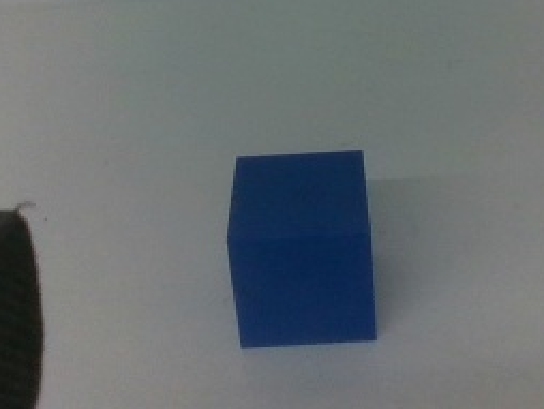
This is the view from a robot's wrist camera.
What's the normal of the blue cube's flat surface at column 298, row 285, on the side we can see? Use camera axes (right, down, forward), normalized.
(-0.02, 0.60, -0.80)
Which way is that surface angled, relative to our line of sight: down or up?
Down.
